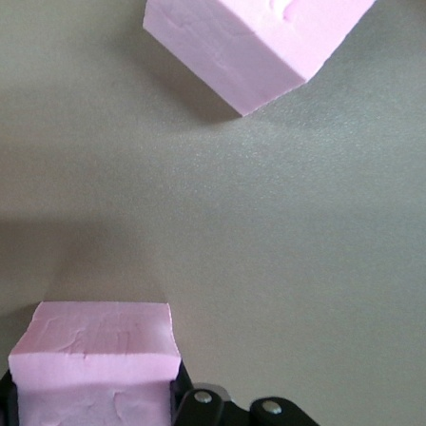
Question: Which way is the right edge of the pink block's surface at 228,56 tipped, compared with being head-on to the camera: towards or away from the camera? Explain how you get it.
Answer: Normal (right, down, forward): (-0.64, 0.76, -0.10)
Result: towards

